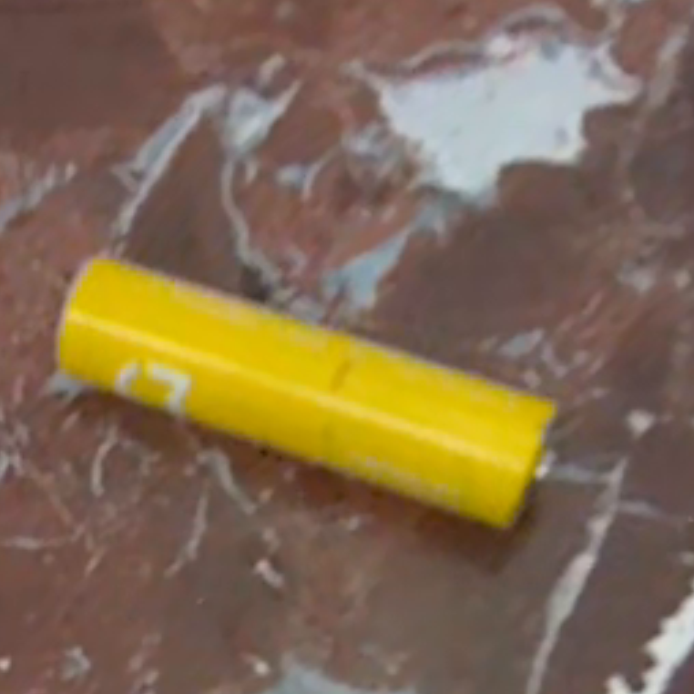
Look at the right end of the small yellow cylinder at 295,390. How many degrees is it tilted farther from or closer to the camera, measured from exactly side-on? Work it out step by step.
Ends: right 536,467; left 63,316
Axis, left to right (right, down, forward): [0.94, 0.30, -0.15]
Result: Closer to the camera by 10°.

